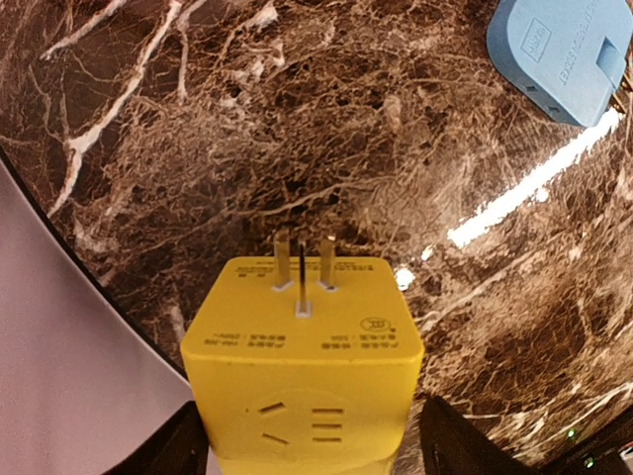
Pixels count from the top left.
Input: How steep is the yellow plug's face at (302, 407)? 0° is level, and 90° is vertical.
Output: 1 degree
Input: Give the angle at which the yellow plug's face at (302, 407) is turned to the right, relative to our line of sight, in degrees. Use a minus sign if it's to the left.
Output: -4
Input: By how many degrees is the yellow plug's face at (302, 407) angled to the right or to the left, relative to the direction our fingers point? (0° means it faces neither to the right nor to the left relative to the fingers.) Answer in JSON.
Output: {"direction": "left", "degrees": 1}
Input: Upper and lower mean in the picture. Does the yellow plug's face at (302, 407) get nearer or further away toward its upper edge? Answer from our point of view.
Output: nearer
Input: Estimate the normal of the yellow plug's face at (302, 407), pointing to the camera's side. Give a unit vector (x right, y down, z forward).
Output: (-0.01, 0.32, -0.95)
